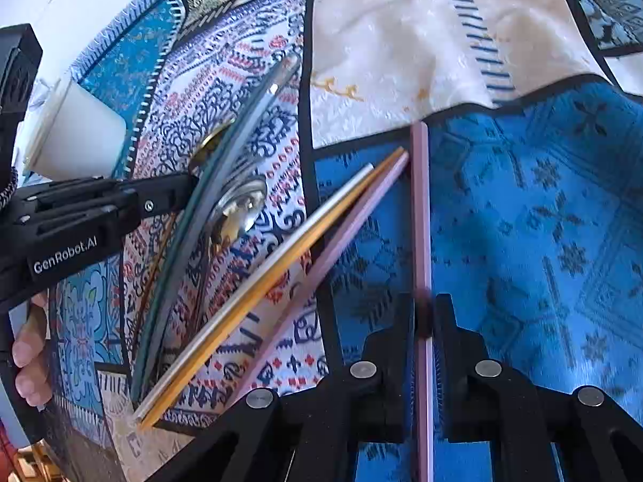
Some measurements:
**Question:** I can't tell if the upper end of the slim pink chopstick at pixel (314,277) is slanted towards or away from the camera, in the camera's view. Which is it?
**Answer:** towards

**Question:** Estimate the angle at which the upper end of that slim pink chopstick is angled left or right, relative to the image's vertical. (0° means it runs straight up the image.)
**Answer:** 34 degrees right

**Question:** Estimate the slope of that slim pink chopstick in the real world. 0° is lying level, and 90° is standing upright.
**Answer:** 1 degree

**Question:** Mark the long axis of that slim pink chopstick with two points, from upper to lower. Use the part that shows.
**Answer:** (405,152) and (231,406)

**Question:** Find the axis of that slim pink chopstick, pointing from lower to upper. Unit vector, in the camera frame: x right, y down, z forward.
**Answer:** (0.58, -0.81, -0.10)

